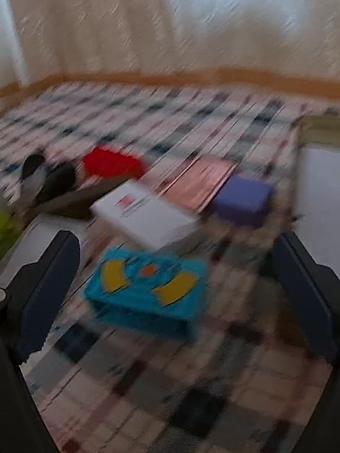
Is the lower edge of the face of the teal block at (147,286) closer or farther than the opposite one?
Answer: Closer.
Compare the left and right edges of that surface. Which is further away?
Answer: The left edge.
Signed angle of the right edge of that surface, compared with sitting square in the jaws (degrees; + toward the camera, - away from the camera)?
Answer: 8
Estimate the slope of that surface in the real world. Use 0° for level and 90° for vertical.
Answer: 0°.
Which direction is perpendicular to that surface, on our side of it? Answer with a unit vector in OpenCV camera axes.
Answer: (-0.14, -0.71, -0.69)
